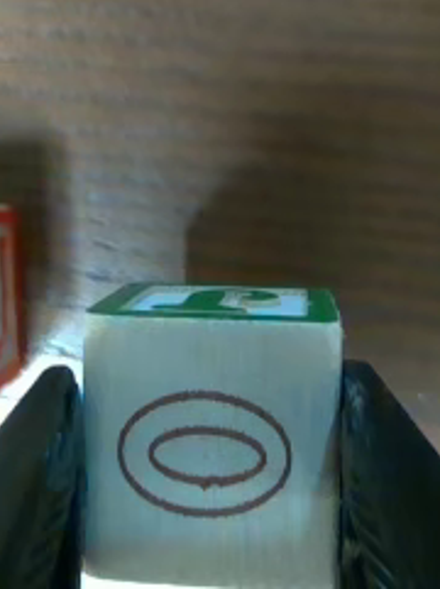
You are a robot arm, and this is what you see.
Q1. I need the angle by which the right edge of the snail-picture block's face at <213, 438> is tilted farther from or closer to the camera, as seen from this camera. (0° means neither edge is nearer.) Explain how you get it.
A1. Normal (right, down, forward): x=-0.03, y=0.13, z=-0.99
Result: closer by 2 degrees

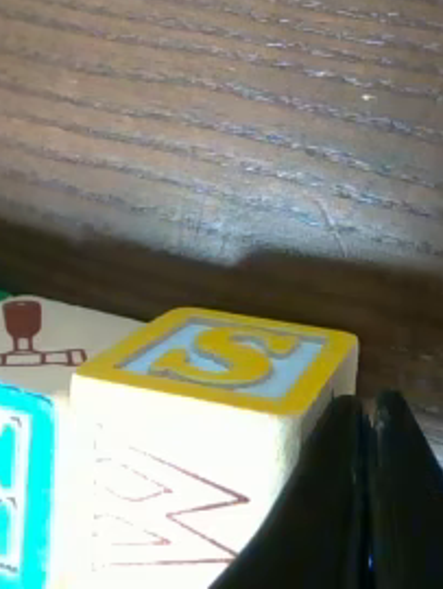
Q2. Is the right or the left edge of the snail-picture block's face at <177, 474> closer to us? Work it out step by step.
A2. Normal (right, down, forward): x=-0.40, y=0.22, z=-0.89
Result: right

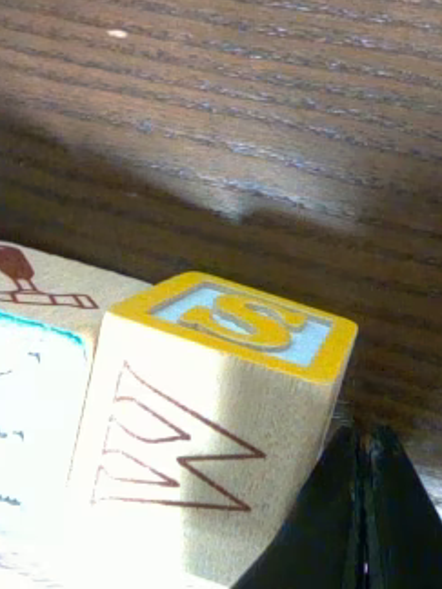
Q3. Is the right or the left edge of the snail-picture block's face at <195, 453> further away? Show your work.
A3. Normal (right, down, forward): x=-0.24, y=0.16, z=-0.96
Result: left

